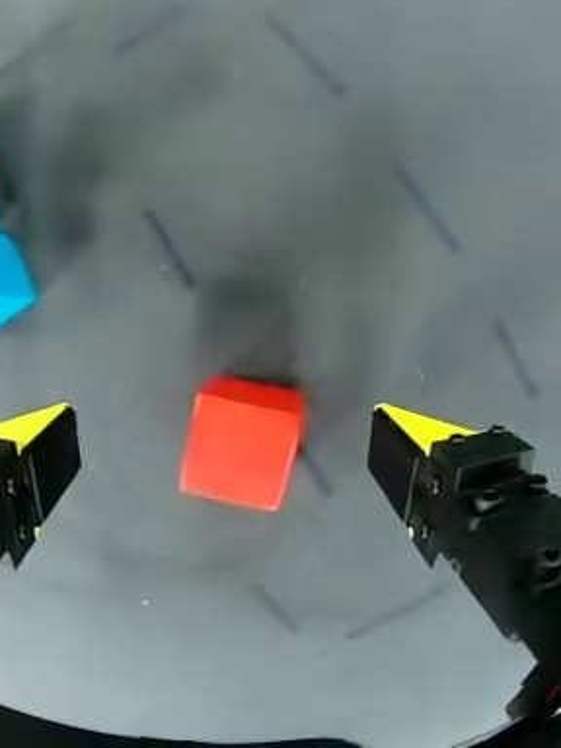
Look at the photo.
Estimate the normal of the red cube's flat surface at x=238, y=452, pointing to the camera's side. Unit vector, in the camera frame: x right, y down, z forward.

x=-0.02, y=0.17, z=-0.99

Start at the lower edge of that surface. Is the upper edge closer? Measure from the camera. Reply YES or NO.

YES

